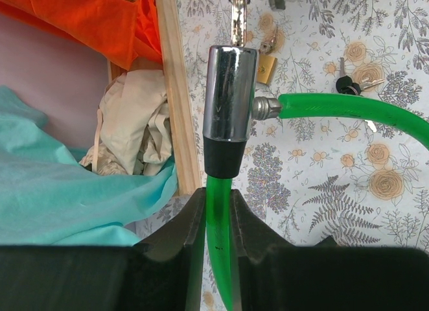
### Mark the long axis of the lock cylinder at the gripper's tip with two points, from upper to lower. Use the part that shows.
235,46 and 221,178

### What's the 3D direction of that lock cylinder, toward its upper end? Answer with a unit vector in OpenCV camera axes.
[0.09, -0.94, -0.33]

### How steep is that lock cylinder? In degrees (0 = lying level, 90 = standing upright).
13 deg.

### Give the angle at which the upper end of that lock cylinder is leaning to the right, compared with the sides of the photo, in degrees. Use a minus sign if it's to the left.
6

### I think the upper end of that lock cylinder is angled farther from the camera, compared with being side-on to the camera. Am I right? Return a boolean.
False

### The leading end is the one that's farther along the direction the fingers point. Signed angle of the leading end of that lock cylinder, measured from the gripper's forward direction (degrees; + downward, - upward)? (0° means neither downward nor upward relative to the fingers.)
-60

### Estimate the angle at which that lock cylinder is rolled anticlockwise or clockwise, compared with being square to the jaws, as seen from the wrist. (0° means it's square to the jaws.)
7 deg clockwise.

